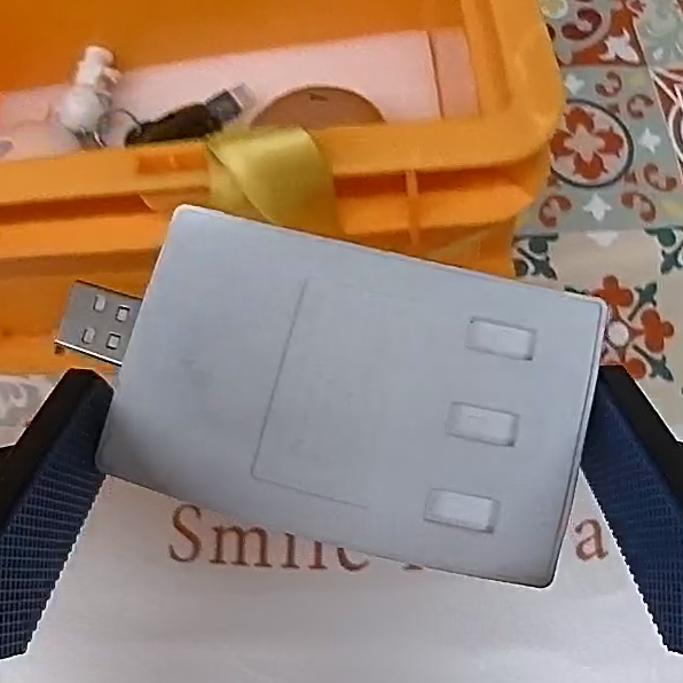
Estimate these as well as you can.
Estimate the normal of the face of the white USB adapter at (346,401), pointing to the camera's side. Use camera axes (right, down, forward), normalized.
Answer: [-0.06, -0.11, -0.99]
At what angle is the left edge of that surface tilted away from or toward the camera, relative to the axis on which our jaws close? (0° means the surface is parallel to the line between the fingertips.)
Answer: away by 4°
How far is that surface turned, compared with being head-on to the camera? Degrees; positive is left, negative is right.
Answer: 3
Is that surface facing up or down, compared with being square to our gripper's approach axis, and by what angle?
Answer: up by 34°
